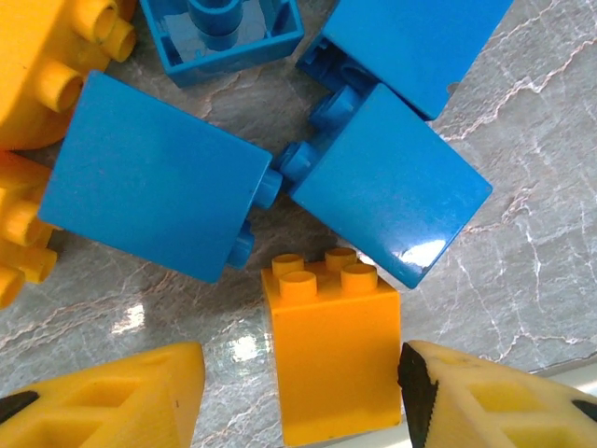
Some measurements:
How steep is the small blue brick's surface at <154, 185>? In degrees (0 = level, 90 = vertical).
1°

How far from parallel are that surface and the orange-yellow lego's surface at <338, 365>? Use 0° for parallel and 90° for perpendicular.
3°

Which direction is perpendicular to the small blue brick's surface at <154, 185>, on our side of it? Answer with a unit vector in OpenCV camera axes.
[0.17, 0.21, -0.96]

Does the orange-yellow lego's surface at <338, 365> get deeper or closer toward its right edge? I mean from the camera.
deeper

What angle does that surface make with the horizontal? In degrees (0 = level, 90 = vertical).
2°

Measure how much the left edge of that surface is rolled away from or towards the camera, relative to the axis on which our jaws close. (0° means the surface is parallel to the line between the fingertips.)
towards the camera by 9°

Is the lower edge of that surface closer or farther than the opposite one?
farther

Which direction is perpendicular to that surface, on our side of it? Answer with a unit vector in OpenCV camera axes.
[0.14, 0.18, -0.97]

